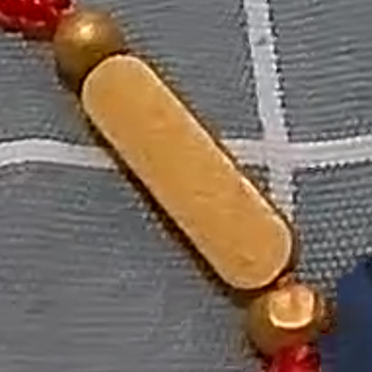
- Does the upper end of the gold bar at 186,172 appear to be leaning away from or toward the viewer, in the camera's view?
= Away from the viewer
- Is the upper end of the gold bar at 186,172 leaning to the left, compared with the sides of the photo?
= Yes
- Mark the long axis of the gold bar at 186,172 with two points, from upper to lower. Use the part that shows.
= 96,61 and 275,282
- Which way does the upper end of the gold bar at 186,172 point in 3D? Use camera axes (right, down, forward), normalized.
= x=-0.61, y=-0.76, z=0.25
